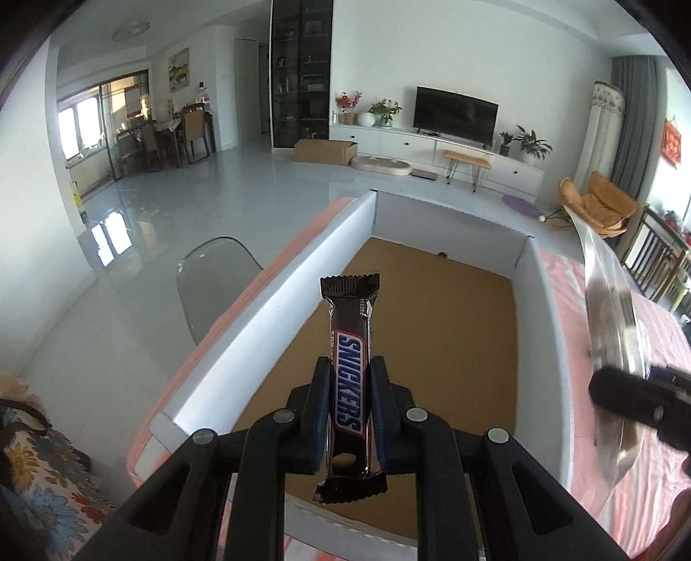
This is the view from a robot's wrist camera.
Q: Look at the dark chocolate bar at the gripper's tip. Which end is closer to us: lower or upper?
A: Lower.
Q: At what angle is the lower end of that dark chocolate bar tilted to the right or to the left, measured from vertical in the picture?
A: Left by 1°.
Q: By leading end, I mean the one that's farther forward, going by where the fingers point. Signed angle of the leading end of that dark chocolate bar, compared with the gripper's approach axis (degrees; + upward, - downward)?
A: 37
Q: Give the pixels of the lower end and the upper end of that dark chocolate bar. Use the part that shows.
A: [349, 503] and [352, 273]
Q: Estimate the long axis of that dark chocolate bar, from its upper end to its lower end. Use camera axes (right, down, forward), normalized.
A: x=-0.02, y=0.76, z=-0.65
